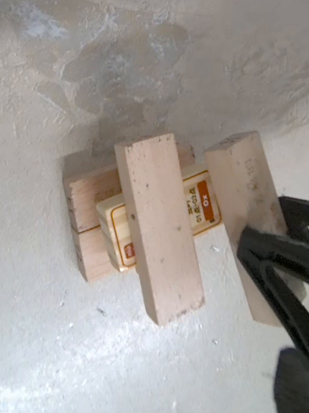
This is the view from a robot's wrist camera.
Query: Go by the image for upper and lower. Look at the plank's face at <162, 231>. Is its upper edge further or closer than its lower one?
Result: Closer.
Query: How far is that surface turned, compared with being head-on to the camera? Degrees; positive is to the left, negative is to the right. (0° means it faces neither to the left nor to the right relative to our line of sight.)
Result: -27
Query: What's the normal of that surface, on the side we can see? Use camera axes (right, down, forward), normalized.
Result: (0.42, 0.18, -0.89)
